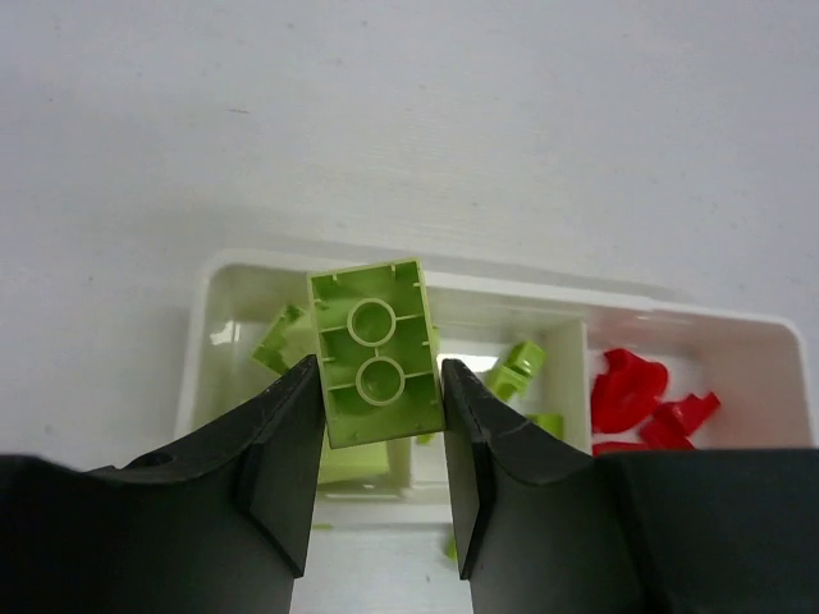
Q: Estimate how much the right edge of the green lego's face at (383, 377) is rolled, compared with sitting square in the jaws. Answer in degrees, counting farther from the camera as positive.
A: 2
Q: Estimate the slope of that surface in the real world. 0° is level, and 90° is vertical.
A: 15 deg
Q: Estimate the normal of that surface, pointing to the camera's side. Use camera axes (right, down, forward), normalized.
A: [0.02, -0.12, -0.99]
